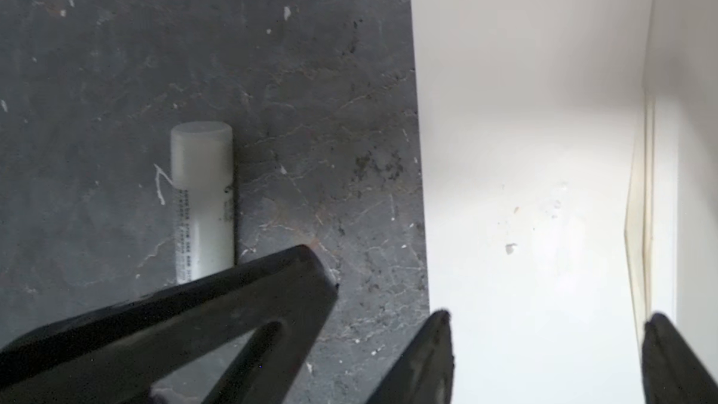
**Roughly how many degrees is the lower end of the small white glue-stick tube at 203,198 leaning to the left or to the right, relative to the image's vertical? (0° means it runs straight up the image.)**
To the right by 1°

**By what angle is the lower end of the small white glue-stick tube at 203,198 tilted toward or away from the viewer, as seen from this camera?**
Away from the viewer by 21°

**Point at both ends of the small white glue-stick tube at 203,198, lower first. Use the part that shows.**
204,278 and 202,121

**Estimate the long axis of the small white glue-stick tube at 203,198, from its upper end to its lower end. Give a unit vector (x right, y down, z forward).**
x=0.00, y=0.92, z=0.38

